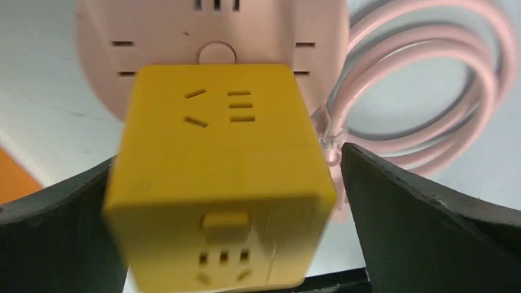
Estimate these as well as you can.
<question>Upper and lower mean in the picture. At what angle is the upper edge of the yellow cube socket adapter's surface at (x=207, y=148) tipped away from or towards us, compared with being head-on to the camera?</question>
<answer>41° away.</answer>
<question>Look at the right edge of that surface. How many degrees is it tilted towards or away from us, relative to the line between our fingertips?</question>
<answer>3° away.</answer>
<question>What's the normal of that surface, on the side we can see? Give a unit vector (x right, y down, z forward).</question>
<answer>x=0.08, y=-0.66, z=-0.75</answer>
